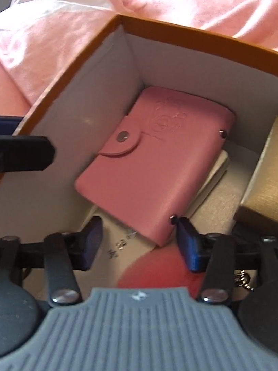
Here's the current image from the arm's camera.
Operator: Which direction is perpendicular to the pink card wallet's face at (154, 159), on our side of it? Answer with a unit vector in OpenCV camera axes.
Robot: (-0.30, -0.29, -0.91)
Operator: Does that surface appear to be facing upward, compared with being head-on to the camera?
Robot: yes
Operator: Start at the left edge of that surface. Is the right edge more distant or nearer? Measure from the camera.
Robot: nearer
